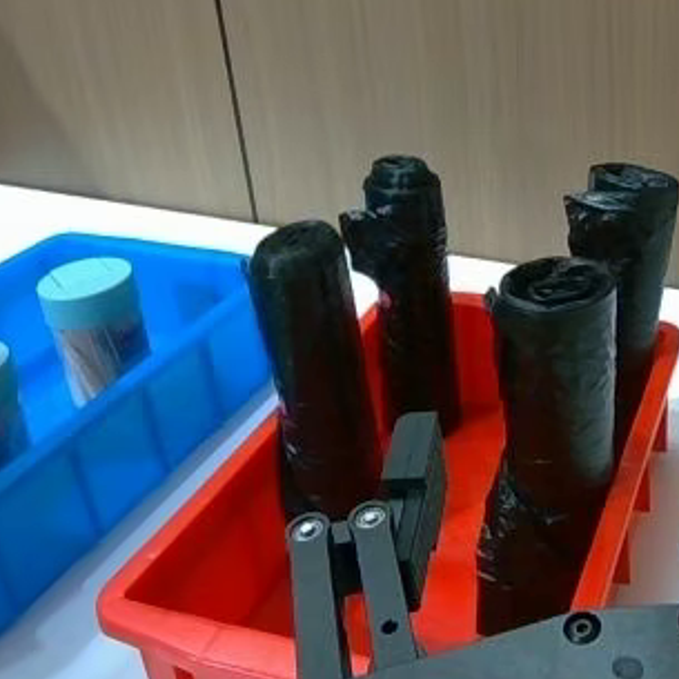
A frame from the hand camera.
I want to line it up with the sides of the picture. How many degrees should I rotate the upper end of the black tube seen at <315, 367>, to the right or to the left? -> turn it to the right by 10 degrees
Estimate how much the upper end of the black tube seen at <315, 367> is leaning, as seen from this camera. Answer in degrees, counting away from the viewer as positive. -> -31
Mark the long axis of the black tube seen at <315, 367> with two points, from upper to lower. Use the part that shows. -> <291, 224> and <341, 518>
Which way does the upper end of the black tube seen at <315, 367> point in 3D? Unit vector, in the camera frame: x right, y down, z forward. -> [-0.16, -0.87, -0.48]
